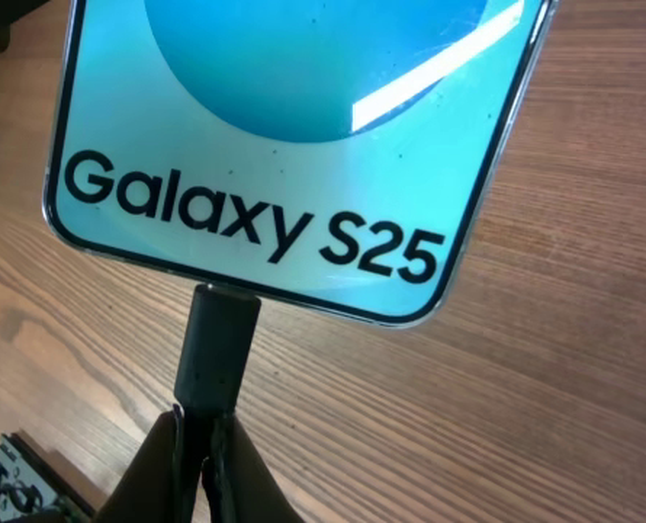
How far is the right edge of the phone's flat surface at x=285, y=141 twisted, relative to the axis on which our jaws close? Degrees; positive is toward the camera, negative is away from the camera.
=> 6
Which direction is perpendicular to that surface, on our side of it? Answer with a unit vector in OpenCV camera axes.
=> x=0.14, y=0.14, z=-0.98
